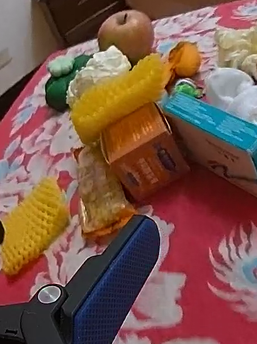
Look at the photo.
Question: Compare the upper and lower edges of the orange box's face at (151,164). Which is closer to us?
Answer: upper

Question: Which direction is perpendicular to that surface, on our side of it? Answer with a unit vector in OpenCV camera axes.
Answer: (0.16, 0.60, -0.78)

